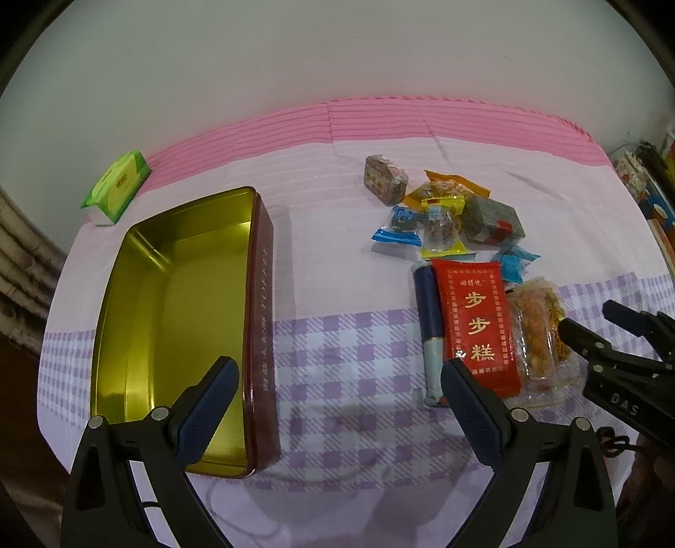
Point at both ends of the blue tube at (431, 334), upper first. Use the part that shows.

(422, 260) and (435, 407)

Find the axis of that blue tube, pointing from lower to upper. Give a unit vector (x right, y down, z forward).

(0.02, -0.89, 0.46)

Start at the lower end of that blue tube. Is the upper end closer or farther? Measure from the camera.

Farther

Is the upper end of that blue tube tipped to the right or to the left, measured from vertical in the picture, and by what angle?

Left by 5 degrees

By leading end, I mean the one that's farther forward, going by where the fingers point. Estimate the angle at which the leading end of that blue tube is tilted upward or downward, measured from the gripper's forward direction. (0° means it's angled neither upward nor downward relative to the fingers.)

Up by 49 degrees

